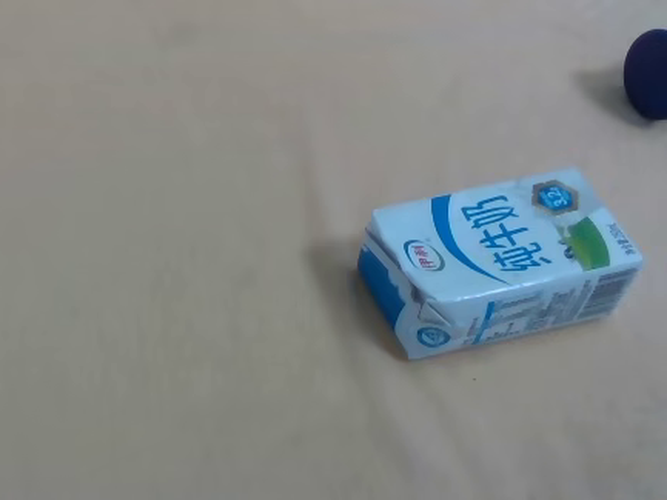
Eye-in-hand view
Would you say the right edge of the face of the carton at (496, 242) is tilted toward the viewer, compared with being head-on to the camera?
No
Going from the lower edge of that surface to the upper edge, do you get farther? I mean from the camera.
Yes
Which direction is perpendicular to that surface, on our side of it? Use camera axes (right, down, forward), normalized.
(0.10, -0.68, -0.73)
